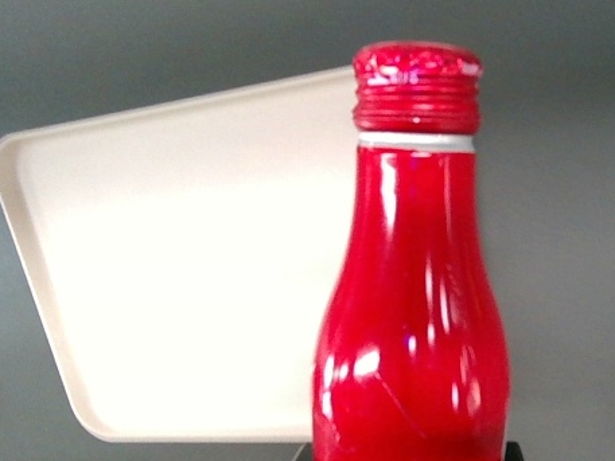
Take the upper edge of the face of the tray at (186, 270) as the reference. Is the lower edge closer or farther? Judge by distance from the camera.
farther
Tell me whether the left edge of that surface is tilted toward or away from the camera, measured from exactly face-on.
away from the camera
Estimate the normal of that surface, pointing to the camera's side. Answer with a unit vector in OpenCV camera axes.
(-0.45, 0.13, -0.89)
